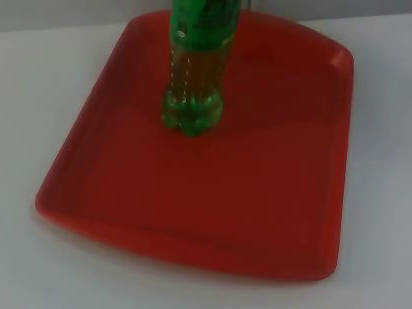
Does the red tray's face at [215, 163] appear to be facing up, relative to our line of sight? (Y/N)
Y
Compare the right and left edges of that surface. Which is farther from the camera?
The right edge
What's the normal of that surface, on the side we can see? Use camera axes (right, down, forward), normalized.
[0.13, -0.75, -0.65]
